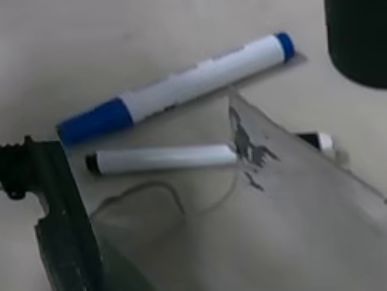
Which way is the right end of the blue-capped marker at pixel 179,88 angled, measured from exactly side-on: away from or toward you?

away from me

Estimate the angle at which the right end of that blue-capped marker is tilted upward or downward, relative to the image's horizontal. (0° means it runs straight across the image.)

23 degrees upward

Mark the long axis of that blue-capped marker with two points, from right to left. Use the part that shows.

292,42 and 61,138

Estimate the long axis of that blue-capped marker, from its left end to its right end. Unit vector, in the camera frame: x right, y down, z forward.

x=0.86, y=-0.43, z=0.27

